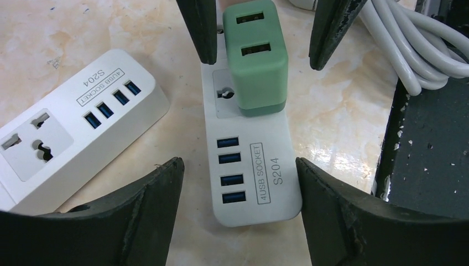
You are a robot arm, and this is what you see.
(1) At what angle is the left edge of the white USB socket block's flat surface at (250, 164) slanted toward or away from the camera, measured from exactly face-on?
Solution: away by 3 degrees
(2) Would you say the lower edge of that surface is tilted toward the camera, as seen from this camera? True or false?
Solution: true
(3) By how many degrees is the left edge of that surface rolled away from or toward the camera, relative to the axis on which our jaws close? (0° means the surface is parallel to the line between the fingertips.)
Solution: away by 5 degrees
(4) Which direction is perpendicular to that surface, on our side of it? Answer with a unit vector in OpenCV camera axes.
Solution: (-0.11, -0.30, -0.95)
